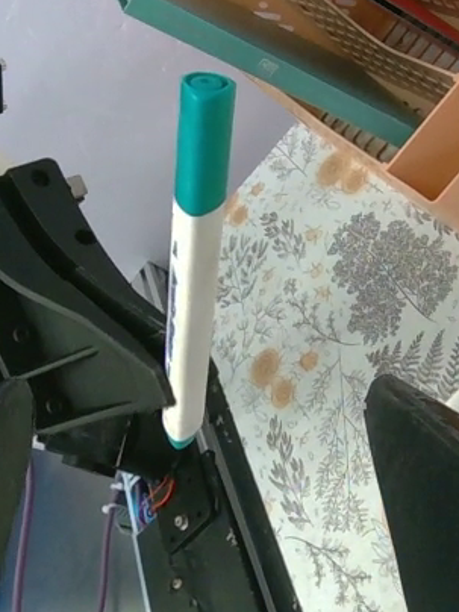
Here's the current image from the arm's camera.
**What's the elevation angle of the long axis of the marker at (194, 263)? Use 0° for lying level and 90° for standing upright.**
38°

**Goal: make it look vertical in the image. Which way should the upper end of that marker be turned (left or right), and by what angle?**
turn it 4° left

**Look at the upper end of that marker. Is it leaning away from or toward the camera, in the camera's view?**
toward the camera

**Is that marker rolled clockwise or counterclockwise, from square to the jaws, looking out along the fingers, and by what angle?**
4° clockwise

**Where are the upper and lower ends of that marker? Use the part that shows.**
(207, 73) and (182, 446)

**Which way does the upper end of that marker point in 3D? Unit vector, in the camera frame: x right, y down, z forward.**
(0.09, -0.73, -0.68)

